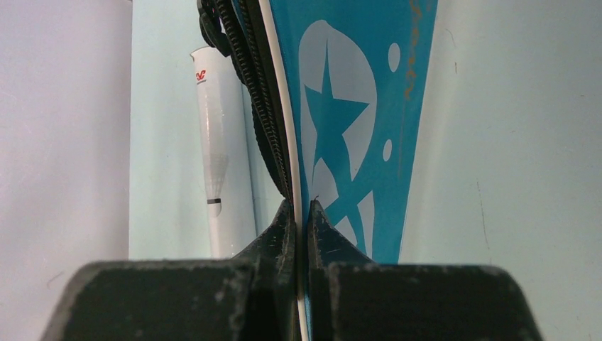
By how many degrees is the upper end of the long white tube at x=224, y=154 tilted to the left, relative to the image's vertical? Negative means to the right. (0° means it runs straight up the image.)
6

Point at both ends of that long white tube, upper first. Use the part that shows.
x=213, y=47 and x=236, y=255

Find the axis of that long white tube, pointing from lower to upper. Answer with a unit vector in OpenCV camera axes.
x=-0.12, y=-0.99, z=0.06

